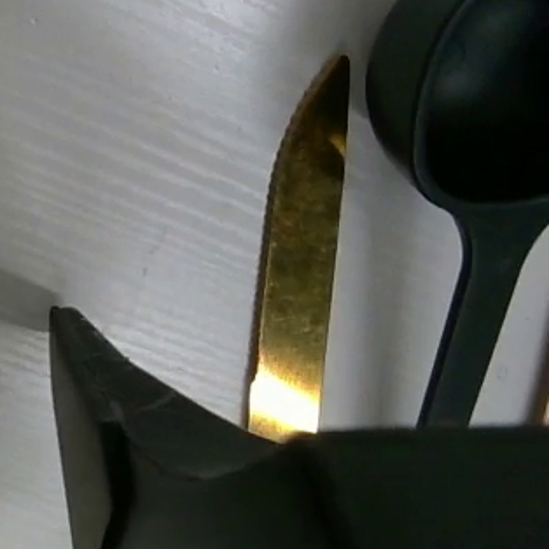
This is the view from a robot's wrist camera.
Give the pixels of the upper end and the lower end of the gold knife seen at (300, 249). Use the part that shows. (322, 54) and (278, 440)
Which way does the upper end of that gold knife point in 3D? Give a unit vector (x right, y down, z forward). [0.09, -0.91, -0.40]
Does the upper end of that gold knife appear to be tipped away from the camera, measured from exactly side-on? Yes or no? No.
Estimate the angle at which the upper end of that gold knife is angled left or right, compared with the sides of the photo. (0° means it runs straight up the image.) 7° right.
